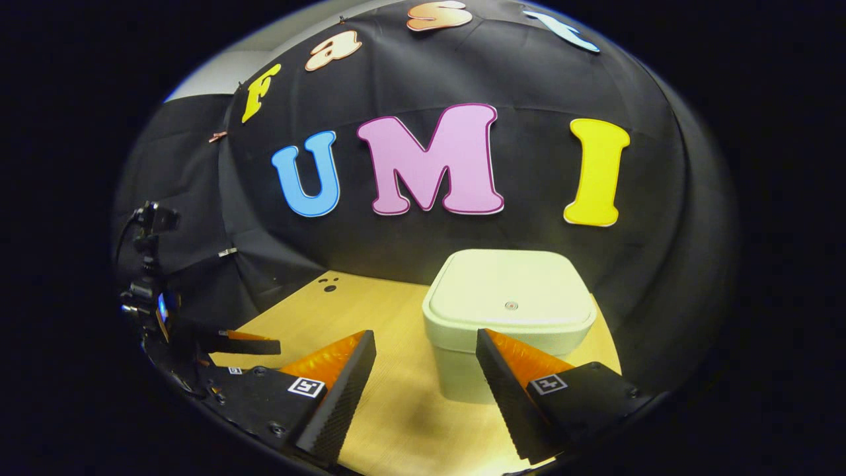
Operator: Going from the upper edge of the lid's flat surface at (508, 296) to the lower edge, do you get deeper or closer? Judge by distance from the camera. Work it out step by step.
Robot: Normal (right, down, forward): (-0.10, -0.94, -0.34)
Result: closer
